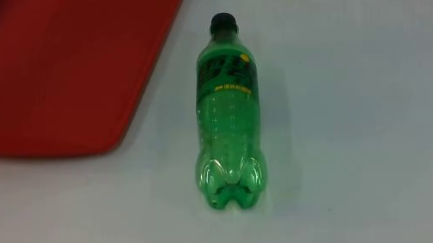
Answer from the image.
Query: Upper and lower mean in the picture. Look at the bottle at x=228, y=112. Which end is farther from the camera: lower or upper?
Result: Upper.
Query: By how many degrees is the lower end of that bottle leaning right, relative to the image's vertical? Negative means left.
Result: 3
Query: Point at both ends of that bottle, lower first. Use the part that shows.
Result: x=232, y=208 and x=223, y=13
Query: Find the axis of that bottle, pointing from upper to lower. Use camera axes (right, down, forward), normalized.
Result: (0.02, 0.80, -0.60)
